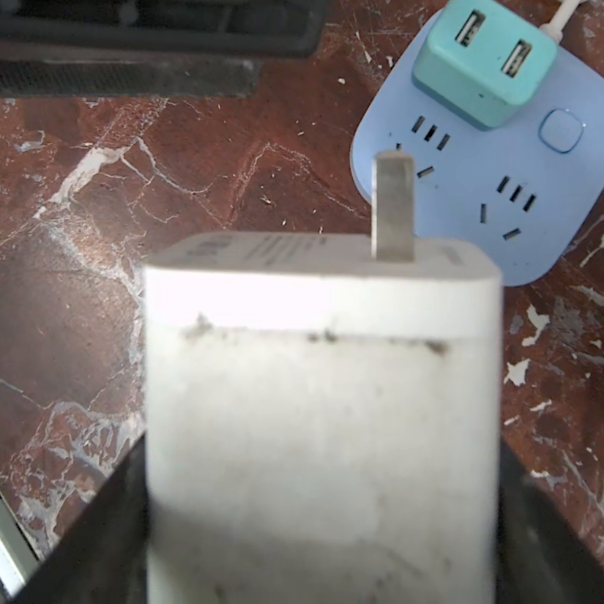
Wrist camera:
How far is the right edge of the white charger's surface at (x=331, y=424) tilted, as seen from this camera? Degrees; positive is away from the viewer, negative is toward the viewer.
-7
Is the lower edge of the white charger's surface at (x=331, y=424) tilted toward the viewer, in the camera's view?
no
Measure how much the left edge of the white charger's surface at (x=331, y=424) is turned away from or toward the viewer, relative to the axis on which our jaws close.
8 degrees away from the viewer
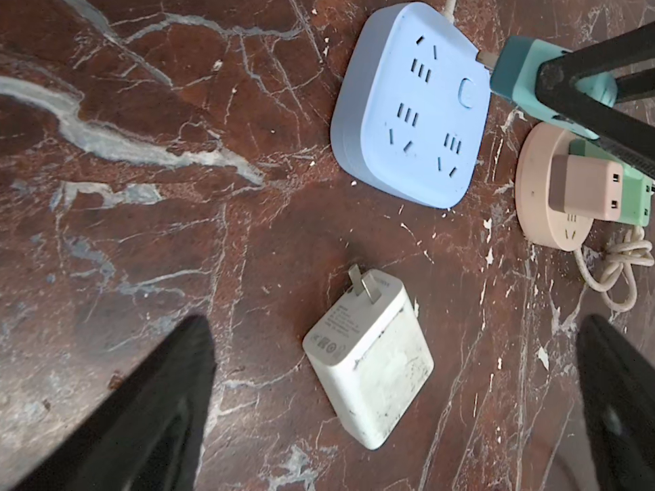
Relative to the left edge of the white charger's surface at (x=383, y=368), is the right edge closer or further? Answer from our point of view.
further
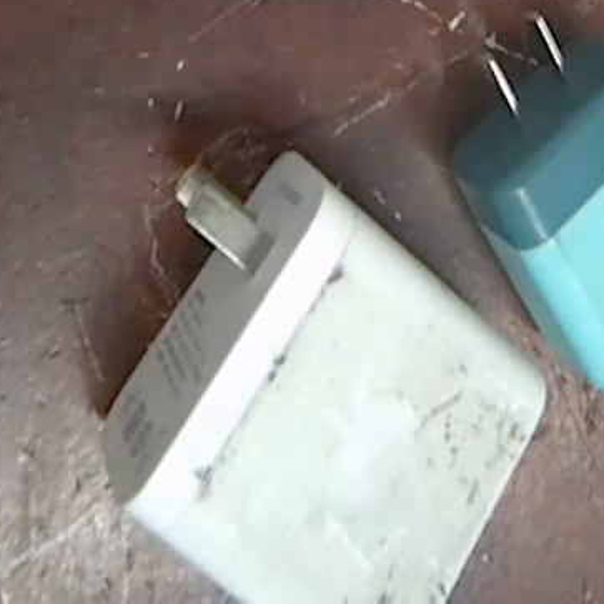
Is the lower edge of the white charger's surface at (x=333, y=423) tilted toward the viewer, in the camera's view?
no
